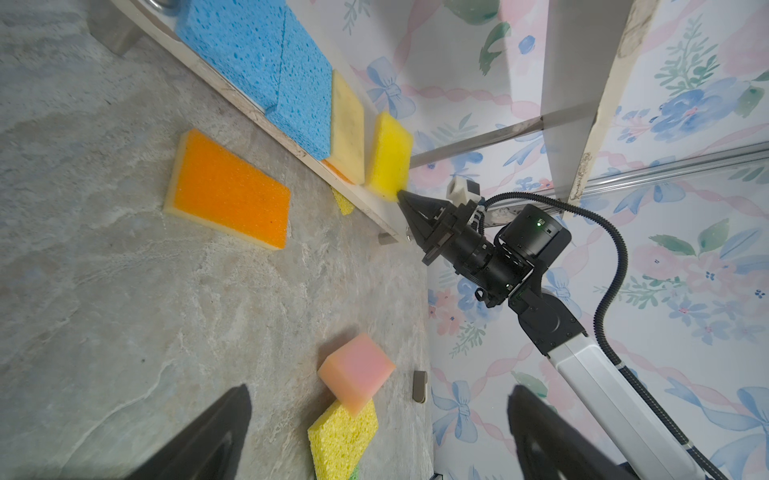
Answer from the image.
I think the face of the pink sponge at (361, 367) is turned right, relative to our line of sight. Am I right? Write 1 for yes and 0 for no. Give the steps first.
Normal (right, down, forward): (0.56, -0.78, -0.28)
Result: 1

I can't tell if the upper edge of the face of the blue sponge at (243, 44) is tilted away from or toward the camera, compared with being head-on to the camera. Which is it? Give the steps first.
Normal (right, down, forward): (0.90, -0.15, -0.41)
Result: away

